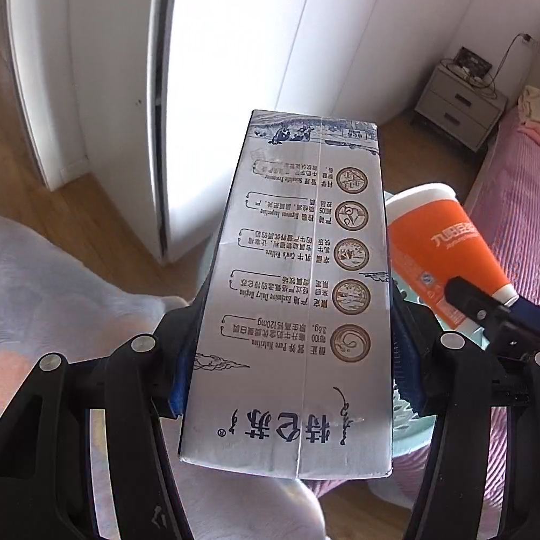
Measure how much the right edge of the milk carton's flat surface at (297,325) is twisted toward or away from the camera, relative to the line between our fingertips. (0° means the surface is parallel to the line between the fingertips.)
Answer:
2 degrees away.
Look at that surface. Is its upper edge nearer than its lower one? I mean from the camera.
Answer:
Nope.
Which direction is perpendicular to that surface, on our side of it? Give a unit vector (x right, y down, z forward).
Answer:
(-0.03, -0.51, -0.86)
